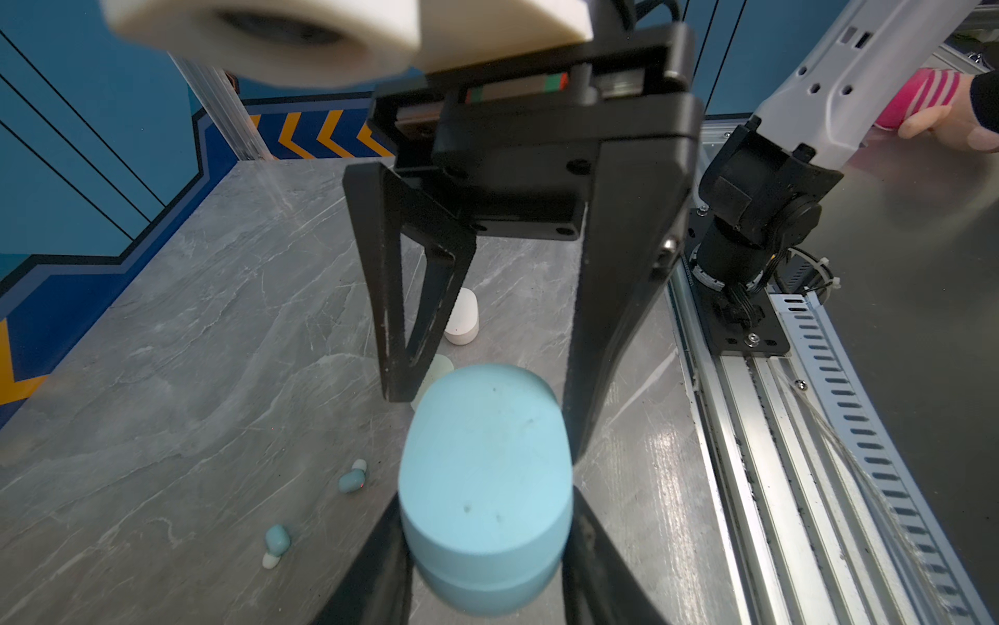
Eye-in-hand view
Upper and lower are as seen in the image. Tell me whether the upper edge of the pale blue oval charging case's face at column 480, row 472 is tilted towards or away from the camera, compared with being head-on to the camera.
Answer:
Away.
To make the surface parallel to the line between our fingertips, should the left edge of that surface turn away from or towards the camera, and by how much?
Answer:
Turn it 3° towards the camera.
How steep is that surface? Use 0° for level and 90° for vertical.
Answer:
16°.
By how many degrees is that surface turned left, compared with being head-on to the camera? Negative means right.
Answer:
4
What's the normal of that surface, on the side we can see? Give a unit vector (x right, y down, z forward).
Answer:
x=-0.03, y=-0.79, z=-0.61
